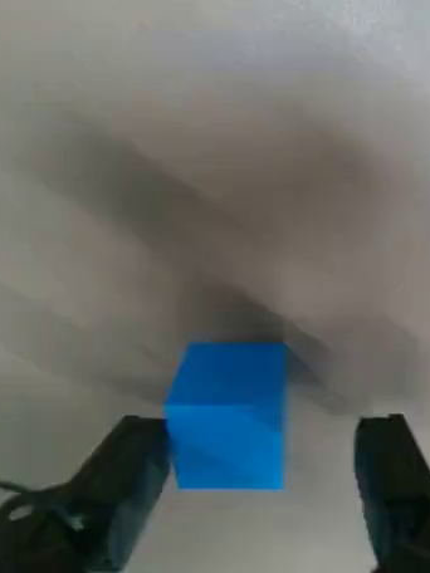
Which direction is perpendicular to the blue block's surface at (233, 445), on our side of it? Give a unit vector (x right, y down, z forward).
x=-0.15, y=0.38, z=-0.91
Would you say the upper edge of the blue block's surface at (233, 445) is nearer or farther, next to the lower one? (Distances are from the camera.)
nearer
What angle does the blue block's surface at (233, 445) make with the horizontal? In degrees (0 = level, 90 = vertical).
4°
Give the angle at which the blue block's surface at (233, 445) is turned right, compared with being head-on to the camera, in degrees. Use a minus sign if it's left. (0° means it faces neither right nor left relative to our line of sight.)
-8
